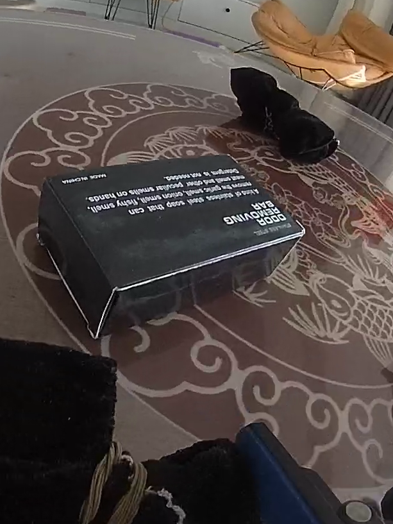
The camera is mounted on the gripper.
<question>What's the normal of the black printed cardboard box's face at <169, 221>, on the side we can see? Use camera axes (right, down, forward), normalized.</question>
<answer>x=0.37, y=-0.64, z=-0.68</answer>
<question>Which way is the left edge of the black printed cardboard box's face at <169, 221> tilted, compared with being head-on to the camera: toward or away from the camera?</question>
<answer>toward the camera</answer>
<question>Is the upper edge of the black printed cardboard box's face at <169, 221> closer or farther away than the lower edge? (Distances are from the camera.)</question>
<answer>farther away</answer>
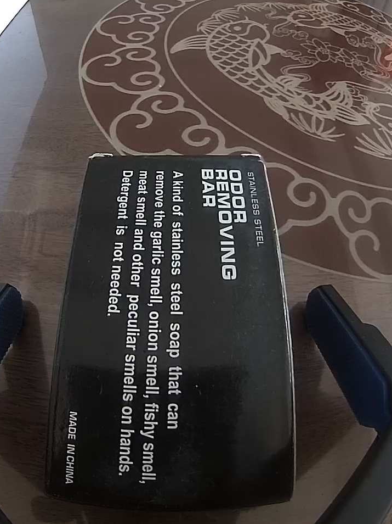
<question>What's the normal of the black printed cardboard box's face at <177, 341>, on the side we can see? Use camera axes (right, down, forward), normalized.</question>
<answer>x=0.09, y=-0.42, z=-0.90</answer>
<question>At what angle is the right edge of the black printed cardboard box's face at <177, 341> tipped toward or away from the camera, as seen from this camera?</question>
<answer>away from the camera by 3 degrees</answer>
